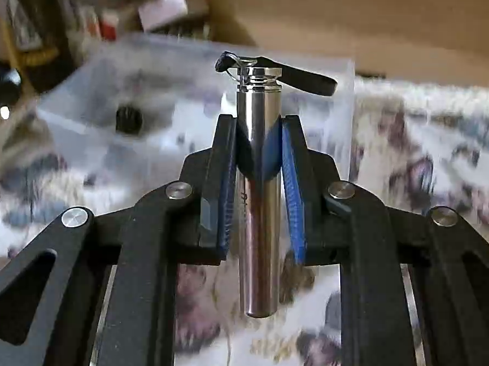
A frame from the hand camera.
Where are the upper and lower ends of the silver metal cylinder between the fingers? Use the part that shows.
x=260, y=65 and x=259, y=317
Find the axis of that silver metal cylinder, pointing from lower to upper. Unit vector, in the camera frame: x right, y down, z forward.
x=0.00, y=-0.99, z=-0.17
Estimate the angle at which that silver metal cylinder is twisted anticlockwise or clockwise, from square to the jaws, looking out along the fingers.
0°
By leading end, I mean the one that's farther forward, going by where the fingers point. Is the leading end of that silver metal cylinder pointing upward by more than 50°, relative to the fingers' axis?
yes
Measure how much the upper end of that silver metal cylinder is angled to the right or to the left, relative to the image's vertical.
0°
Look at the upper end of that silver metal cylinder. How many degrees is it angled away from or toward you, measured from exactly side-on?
13° toward
